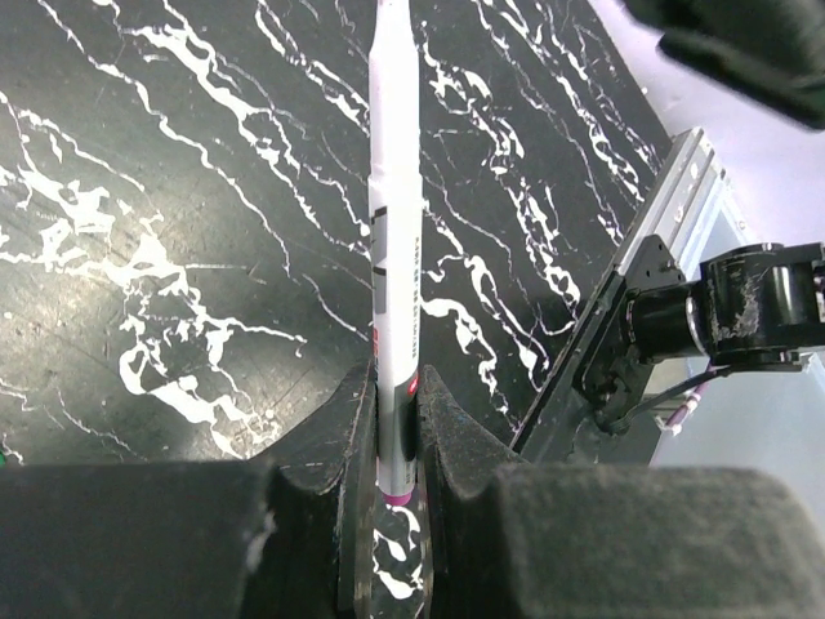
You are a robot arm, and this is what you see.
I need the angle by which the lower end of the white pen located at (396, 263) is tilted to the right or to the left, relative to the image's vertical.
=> 0°.
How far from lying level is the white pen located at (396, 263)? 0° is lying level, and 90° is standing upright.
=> 35°.
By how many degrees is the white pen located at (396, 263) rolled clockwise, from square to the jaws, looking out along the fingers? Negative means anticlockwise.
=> 0
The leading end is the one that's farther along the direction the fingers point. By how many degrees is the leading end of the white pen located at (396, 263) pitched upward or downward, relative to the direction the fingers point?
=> 73° upward.
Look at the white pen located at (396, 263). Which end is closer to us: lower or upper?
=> The upper end.
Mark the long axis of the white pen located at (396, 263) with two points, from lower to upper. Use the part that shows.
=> (396, 504) and (396, 0)
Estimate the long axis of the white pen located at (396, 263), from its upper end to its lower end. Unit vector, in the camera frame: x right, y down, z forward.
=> [-0.02, 0.84, 0.54]
